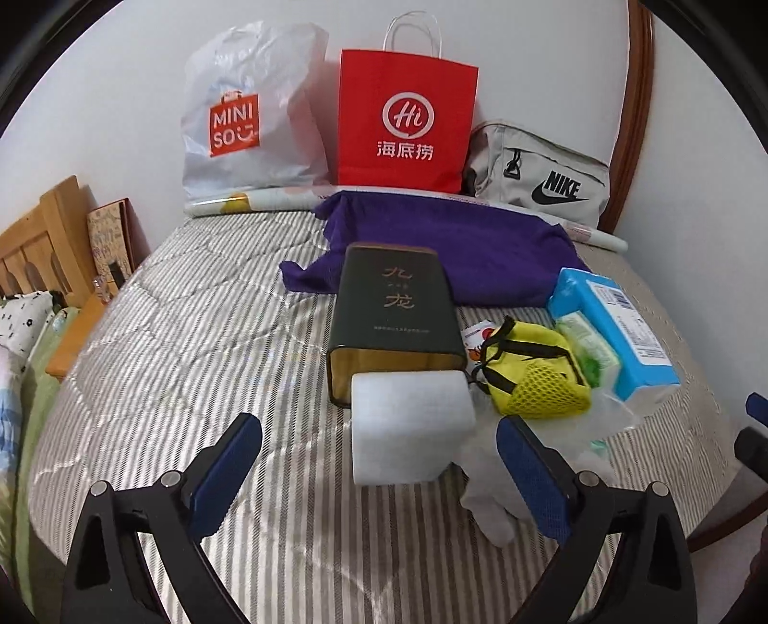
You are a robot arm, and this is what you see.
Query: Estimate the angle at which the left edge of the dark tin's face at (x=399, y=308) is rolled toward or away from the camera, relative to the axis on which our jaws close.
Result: Toward the camera by 4°
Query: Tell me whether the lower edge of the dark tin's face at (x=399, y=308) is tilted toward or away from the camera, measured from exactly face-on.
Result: Toward the camera
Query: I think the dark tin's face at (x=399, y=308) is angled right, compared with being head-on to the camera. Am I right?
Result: Yes
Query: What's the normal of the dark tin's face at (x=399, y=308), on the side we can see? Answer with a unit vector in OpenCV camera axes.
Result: [0.10, -0.75, -0.65]
